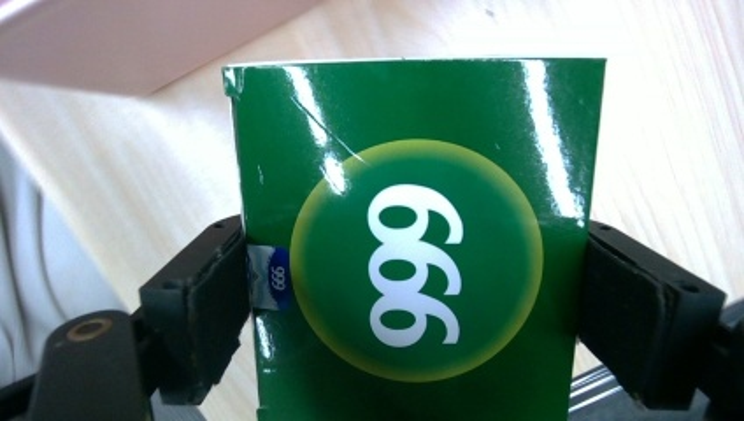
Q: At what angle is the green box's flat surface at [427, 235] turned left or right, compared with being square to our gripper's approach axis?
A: 3 degrees left.
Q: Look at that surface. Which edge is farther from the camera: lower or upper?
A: The lower edge.
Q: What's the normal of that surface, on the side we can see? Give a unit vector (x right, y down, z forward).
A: x=-0.05, y=0.19, z=-0.98
